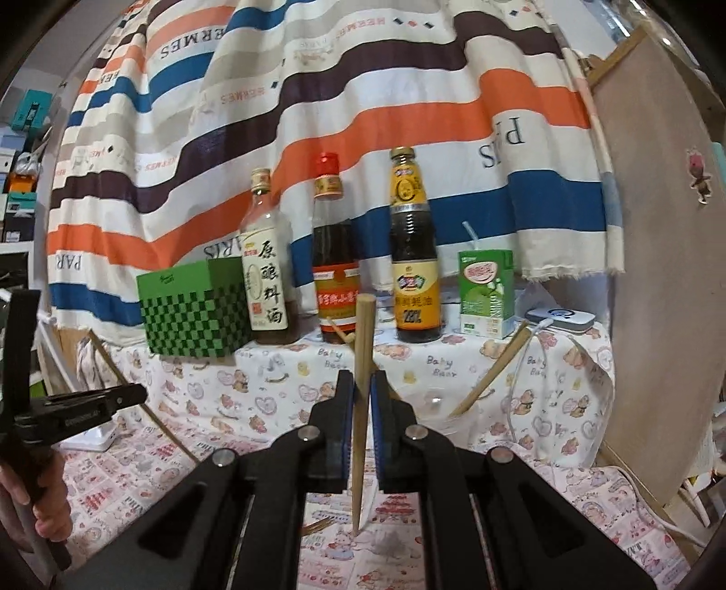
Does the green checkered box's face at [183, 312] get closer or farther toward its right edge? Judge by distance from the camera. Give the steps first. Normal (right, down, forward): (-0.13, 0.17, -0.98)
Result: Closer
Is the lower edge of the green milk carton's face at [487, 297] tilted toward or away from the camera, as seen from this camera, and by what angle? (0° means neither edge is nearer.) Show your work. Normal (right, down, forward): (-0.78, 0.12, -0.62)
Result: 7 deg away from the camera
